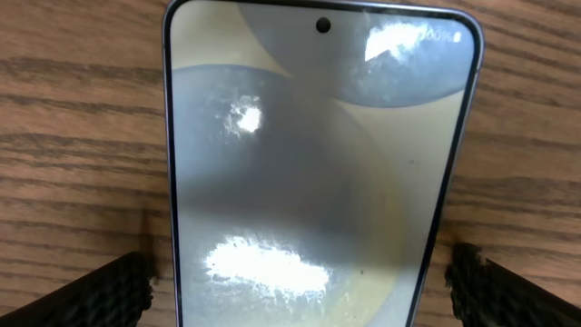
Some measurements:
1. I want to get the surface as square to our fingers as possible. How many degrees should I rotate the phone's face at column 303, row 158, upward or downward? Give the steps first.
Normal (right, down, forward): [-0.01, 0.32, -0.95]
Fingers: [0.01, -0.44, 0.90]
Result: Turn it 8 degrees down
